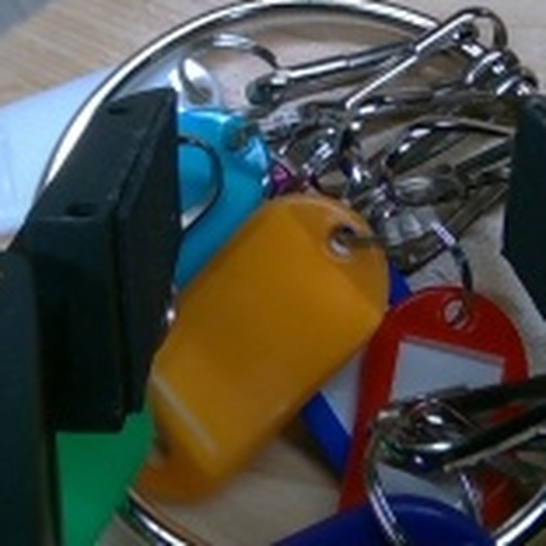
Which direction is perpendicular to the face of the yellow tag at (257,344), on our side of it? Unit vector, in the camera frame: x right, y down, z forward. (-0.22, 0.10, -0.97)
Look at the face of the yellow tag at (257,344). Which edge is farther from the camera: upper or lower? Lower.
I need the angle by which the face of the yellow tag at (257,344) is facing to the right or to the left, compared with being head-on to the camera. Left by 14°.
